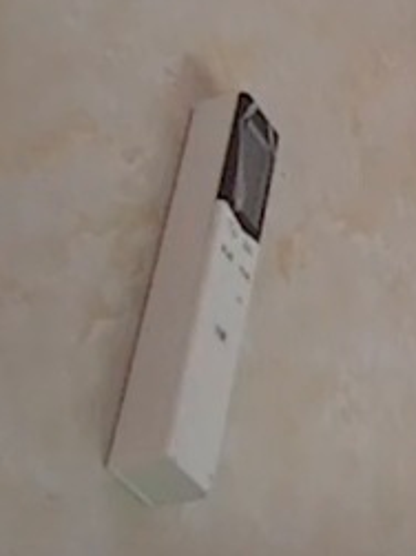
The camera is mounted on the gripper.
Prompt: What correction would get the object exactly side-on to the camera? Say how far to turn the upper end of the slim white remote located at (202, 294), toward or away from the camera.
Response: Turn it 33 degrees toward the camera.

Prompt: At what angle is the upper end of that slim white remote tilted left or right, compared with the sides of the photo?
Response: 12 degrees right.

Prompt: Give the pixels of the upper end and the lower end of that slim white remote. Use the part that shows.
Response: (244, 93) and (158, 504)

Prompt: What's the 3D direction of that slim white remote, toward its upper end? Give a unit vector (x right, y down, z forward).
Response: (0.17, -0.82, 0.55)

